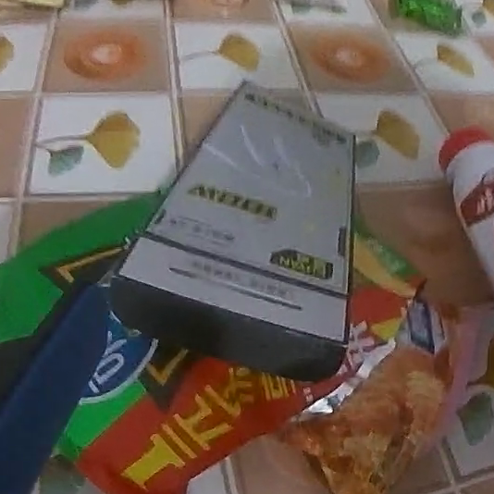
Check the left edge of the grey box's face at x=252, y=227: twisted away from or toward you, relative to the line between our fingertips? Toward me
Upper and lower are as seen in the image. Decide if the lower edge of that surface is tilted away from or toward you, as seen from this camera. Toward me
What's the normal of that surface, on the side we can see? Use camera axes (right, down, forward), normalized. [0.29, -0.77, -0.57]
